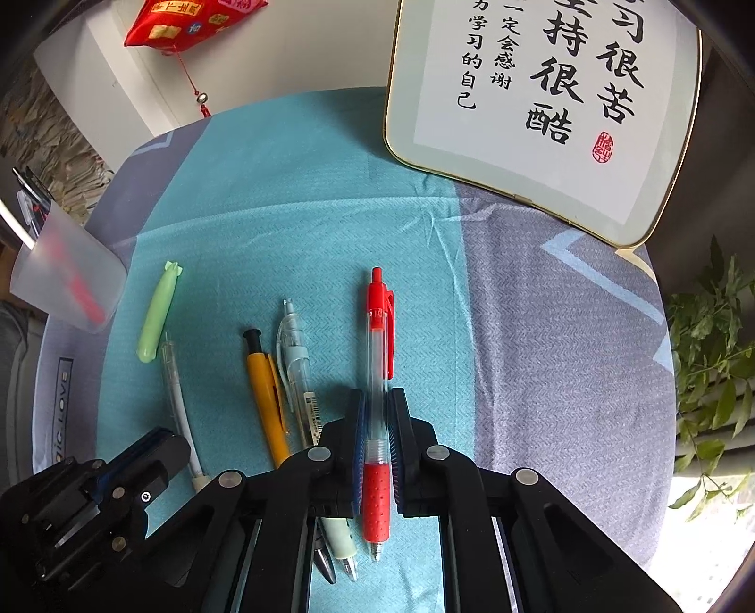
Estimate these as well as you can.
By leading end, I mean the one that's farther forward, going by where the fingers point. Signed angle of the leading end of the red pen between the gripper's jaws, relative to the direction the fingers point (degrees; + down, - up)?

-51

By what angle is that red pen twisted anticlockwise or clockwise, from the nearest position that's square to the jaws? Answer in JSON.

{"direction": "clockwise", "degrees": 2}

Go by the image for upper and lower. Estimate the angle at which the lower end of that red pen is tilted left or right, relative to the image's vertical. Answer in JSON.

{"direction": "left", "degrees": 1}

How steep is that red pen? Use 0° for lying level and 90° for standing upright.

5°

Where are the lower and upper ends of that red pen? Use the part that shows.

(374,561) and (381,268)

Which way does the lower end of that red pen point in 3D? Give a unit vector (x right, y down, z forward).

(-0.02, 0.89, -0.46)

